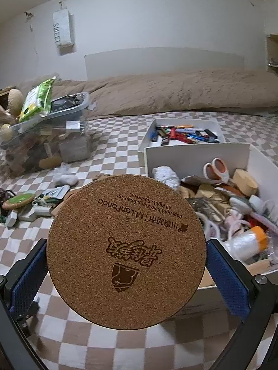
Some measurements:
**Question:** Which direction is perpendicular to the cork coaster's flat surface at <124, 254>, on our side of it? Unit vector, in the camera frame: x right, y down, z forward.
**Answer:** x=0.11, y=-0.35, z=-0.93

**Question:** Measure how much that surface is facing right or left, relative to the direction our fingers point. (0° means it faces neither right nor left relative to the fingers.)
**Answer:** 4 deg right.

